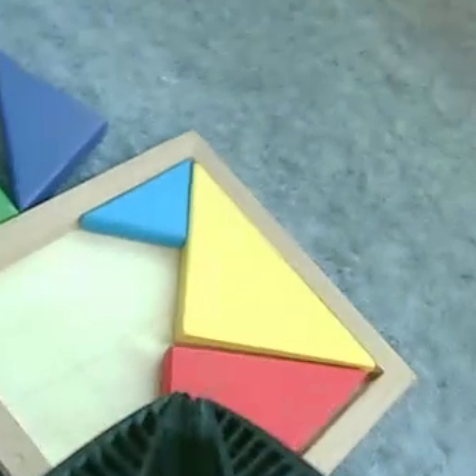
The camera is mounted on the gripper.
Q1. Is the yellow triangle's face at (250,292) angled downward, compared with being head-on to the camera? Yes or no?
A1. no

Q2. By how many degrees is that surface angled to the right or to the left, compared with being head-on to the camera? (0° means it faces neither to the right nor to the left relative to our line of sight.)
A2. to the right by 26 deg

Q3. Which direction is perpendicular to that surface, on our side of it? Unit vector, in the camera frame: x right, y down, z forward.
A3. x=0.37, y=-0.51, z=-0.78

